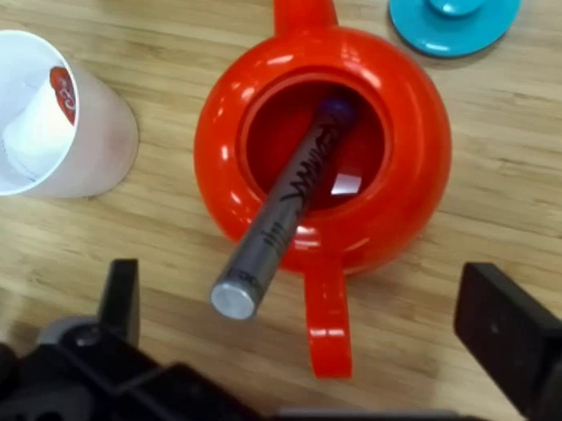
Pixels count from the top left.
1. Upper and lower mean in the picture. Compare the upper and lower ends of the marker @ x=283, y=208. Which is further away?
Upper.
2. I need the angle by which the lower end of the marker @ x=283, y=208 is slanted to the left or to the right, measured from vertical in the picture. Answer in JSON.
{"direction": "left", "degrees": 28}
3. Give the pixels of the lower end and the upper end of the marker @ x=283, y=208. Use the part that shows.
x=226, y=316 and x=342, y=97
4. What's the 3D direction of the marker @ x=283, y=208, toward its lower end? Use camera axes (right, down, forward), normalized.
[-0.30, 0.56, -0.77]
